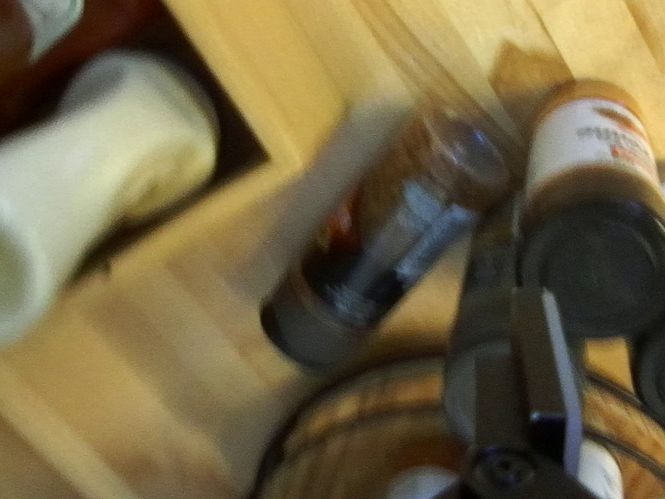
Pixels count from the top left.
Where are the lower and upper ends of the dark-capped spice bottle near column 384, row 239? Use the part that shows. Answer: column 290, row 357 and column 478, row 122
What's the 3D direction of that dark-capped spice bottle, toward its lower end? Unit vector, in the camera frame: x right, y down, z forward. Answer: x=-0.52, y=0.69, z=0.49
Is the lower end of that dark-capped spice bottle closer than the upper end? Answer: No
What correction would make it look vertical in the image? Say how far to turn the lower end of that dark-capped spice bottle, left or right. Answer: Turn it 38 degrees right
